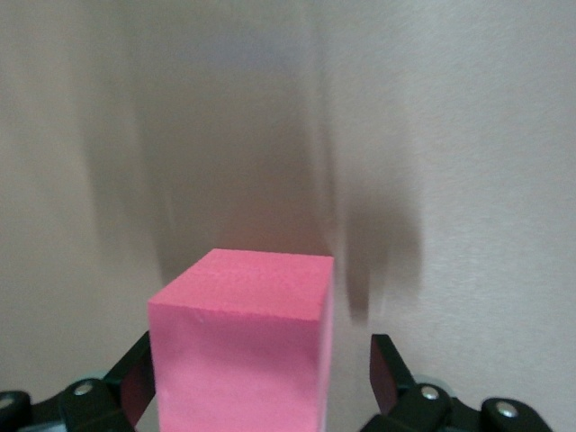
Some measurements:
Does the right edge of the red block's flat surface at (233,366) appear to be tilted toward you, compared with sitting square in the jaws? yes
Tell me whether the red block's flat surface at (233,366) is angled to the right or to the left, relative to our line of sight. to the left
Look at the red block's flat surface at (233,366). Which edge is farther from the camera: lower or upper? the lower edge
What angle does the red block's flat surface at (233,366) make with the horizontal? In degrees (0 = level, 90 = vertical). 1°
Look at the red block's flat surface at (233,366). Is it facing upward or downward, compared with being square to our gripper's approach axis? downward
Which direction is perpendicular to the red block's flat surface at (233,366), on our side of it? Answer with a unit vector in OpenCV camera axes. x=-0.18, y=0.22, z=-0.96
